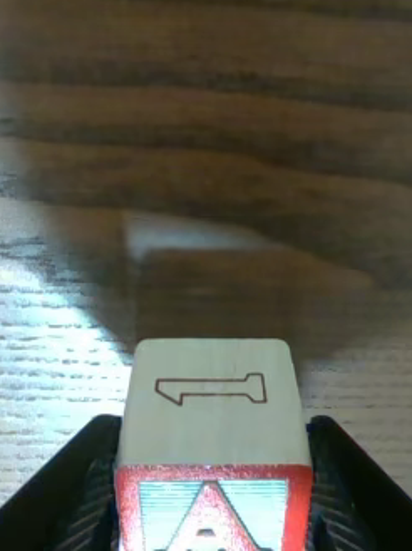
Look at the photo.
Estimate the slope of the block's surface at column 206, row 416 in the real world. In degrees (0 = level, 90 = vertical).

86 degrees

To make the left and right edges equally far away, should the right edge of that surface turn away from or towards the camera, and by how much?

Turn it 1 degree away from the camera

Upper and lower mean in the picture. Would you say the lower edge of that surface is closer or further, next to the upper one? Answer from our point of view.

Closer

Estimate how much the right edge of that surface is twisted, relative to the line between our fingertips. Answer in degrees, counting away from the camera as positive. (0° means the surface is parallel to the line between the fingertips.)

-1

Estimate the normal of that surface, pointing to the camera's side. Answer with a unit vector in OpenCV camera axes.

[-0.02, -0.82, -0.57]

